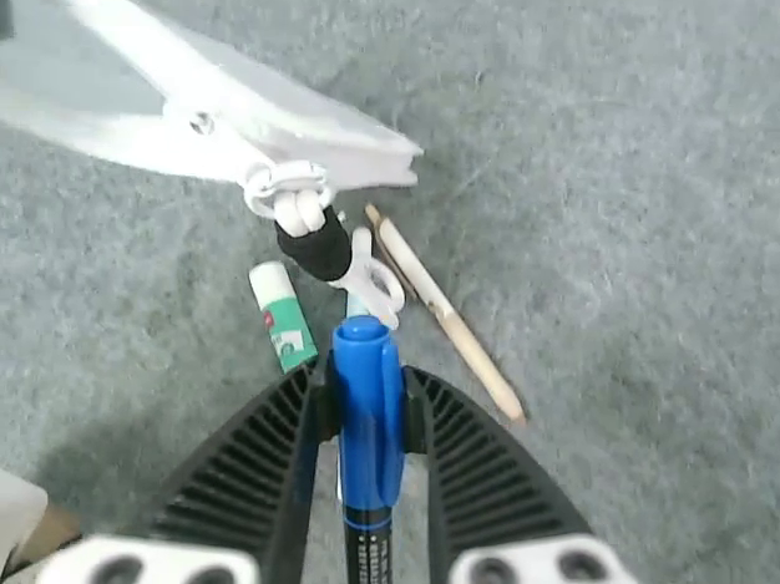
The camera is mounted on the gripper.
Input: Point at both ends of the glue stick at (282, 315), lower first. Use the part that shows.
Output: (301, 366) and (264, 263)
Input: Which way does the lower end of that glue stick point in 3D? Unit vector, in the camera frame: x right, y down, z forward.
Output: (0.38, 0.87, -0.32)
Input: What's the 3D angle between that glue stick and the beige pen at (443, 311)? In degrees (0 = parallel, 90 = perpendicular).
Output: 13°
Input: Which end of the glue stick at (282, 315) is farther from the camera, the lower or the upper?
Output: Upper
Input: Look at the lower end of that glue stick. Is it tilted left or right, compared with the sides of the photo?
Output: Right
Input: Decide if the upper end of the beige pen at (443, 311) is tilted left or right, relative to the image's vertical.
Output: Left
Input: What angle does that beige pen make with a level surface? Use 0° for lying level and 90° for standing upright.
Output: 5°
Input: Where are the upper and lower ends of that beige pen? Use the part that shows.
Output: (367, 205) and (522, 422)
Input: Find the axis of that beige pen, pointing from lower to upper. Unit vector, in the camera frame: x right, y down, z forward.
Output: (-0.56, -0.80, 0.21)
